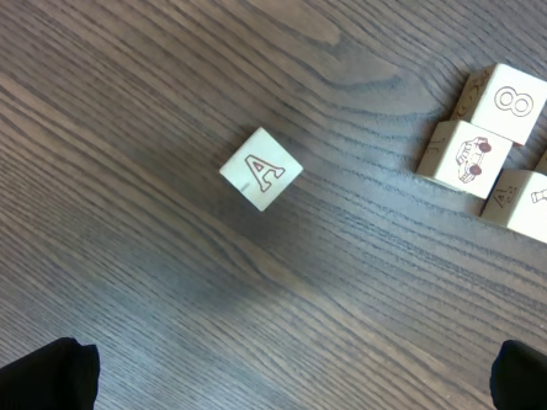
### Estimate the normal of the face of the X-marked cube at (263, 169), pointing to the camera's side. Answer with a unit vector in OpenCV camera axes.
x=0.00, y=0.14, z=-0.99

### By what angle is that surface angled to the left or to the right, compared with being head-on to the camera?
2 deg left.

